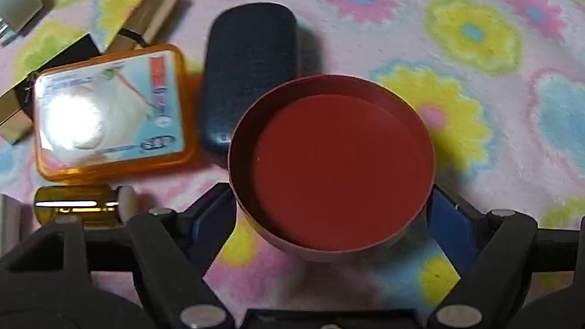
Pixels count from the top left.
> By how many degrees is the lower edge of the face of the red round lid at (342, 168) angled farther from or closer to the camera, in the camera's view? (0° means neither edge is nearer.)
25 deg closer.
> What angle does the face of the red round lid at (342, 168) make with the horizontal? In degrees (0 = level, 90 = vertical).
5 deg.
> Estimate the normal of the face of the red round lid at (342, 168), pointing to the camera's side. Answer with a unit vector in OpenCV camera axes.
x=-0.08, y=-0.44, z=-0.90
